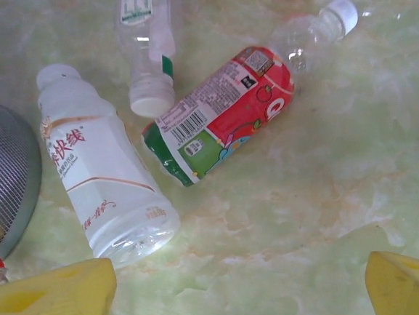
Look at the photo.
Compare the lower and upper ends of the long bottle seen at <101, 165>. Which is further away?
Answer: Upper.
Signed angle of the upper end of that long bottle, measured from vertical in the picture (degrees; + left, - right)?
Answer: 24
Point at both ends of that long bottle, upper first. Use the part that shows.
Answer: <55, 64> and <143, 257>
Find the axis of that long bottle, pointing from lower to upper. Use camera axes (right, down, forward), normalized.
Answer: (-0.50, -0.77, 0.41)
